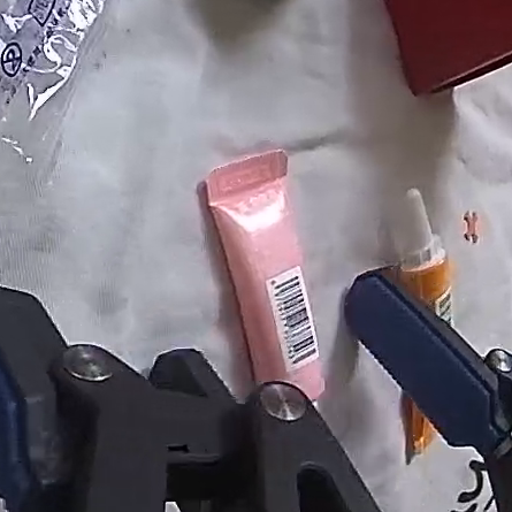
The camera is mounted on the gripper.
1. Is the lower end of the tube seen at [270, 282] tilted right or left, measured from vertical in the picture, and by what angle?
right by 13°
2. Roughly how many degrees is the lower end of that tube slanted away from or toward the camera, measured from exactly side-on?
0°
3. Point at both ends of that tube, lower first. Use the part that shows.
[295, 406] and [236, 160]
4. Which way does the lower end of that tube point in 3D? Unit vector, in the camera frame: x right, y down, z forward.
x=0.31, y=0.95, z=-0.05
